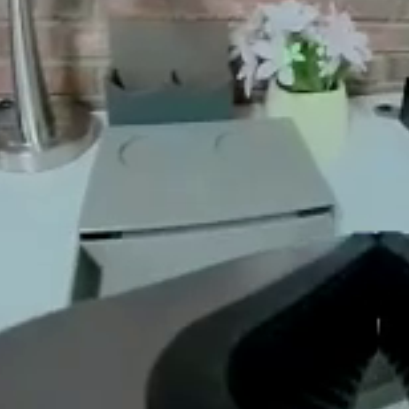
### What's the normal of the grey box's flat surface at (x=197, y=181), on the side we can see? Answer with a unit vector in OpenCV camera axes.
x=-0.06, y=-0.76, z=-0.65

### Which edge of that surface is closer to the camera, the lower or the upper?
Lower.

